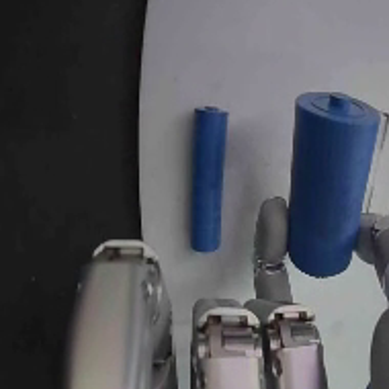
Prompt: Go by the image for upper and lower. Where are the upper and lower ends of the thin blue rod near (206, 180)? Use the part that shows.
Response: (210, 107) and (205, 252)

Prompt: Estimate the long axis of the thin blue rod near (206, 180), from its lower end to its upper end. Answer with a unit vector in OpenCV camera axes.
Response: (0.01, -0.96, -0.26)

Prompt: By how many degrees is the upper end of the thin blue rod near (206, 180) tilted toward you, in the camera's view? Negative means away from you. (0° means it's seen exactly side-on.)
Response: 14

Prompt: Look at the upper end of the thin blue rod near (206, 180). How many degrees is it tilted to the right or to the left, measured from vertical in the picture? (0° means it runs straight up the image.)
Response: 2° to the right.

